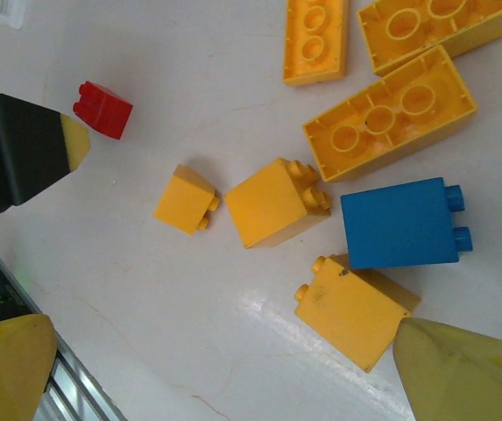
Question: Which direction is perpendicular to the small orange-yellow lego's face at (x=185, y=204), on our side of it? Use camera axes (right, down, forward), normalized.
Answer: [0.07, 0.34, -0.94]

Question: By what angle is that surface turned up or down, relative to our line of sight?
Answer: 19° down.

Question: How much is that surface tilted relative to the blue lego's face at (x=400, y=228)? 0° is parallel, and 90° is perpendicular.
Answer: 42°.

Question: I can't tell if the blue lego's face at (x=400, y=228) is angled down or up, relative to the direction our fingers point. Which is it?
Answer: Up.

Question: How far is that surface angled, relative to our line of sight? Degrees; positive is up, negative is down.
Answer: 0

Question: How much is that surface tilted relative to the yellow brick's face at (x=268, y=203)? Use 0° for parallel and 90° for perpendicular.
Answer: 1°.

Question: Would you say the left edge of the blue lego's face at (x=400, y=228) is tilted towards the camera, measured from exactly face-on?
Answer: Nope.

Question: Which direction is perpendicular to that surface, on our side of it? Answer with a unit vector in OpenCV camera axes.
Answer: [-0.51, -0.05, -0.86]

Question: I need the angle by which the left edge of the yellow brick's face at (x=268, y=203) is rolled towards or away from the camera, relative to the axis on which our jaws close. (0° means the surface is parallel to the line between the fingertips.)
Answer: 36° away.

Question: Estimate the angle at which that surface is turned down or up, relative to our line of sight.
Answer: 3° up.

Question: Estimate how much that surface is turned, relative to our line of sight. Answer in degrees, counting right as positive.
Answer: -28

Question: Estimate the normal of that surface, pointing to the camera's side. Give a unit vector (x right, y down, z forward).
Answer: [-0.51, -0.04, -0.86]

